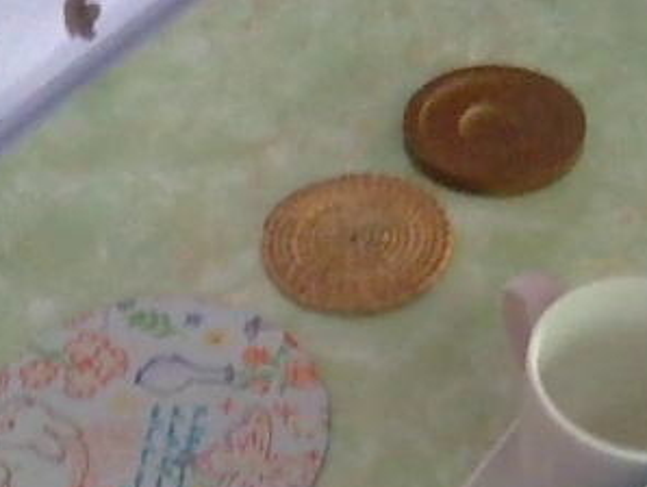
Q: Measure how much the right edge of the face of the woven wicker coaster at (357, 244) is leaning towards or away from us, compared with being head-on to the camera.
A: Towards by 5 degrees.
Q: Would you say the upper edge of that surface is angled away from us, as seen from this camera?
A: Yes.
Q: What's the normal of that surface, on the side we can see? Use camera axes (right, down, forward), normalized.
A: x=-0.09, y=-0.72, z=-0.69
